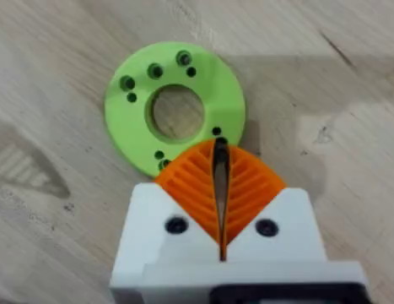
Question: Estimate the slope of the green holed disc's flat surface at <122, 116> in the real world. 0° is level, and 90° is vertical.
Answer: 3°

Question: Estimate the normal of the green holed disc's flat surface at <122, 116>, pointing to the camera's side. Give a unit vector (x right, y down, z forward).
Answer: x=-0.06, y=0.20, z=-0.98

